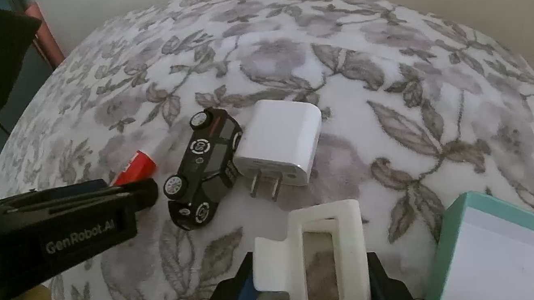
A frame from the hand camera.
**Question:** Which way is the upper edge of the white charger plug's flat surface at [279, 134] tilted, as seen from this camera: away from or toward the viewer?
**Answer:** Away

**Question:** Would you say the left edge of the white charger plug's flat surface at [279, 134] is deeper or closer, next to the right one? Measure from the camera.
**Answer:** Deeper

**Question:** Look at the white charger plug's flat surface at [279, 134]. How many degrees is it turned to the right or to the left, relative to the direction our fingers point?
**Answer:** Left by 7°

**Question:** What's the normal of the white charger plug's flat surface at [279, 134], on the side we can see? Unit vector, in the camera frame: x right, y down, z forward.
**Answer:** [-0.24, -0.53, -0.81]

